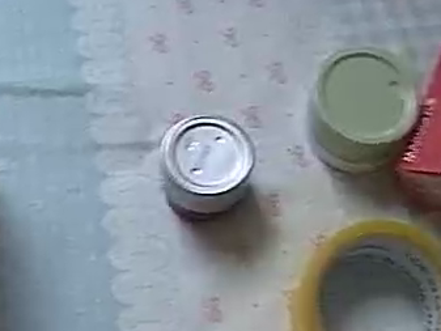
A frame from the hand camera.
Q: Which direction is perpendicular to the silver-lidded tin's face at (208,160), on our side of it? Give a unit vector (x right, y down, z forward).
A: x=0.03, y=-0.43, z=-0.90
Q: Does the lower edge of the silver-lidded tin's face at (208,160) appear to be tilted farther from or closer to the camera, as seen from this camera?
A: Closer
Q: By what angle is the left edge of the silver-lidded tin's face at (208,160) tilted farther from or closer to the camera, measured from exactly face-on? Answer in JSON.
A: {"direction": "closer", "degrees": 1}
